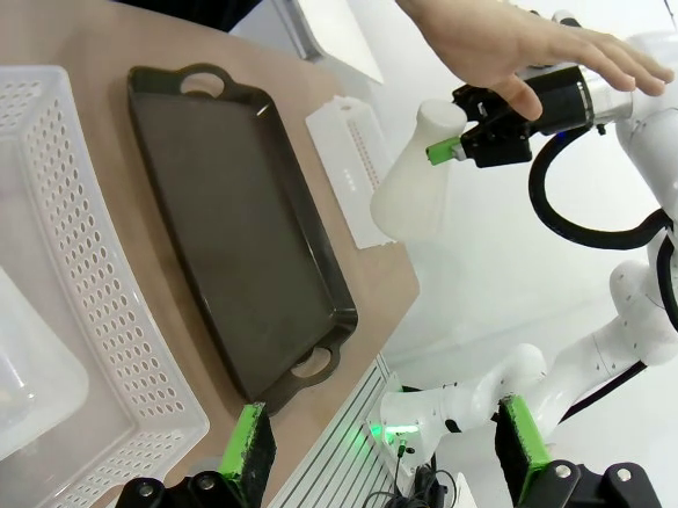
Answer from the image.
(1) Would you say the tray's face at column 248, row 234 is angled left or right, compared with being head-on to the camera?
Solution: right
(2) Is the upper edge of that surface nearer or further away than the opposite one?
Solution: further away
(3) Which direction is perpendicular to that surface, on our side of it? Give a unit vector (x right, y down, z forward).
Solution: x=0.84, y=-0.31, z=-0.44
